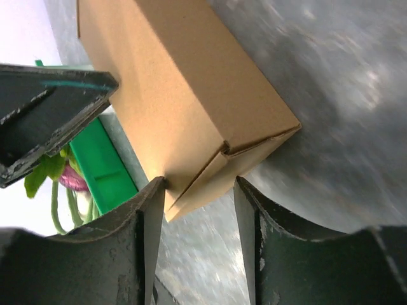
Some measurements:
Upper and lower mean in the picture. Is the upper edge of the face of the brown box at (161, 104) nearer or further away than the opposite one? nearer
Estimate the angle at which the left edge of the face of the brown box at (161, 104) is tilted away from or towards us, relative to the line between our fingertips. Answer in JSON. {"direction": "away", "degrees": 52}
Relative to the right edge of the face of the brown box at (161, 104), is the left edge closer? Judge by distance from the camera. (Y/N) N
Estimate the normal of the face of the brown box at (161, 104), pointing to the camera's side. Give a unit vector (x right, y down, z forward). [-0.78, 0.26, -0.57]
